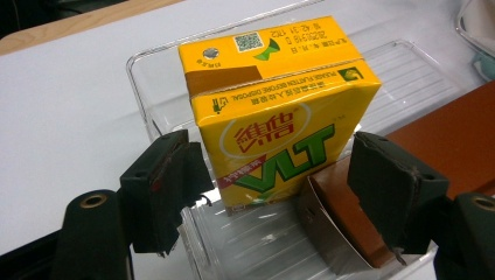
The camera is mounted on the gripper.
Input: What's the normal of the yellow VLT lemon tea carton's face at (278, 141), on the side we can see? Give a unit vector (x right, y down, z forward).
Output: [0.28, 0.80, -0.53]
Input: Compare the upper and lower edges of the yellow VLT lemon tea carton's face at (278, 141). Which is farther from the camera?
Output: lower
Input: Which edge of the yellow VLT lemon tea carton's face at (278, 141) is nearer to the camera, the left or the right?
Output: left
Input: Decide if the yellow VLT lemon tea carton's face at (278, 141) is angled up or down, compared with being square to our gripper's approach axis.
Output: down
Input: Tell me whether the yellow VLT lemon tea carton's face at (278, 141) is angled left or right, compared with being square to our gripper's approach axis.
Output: right
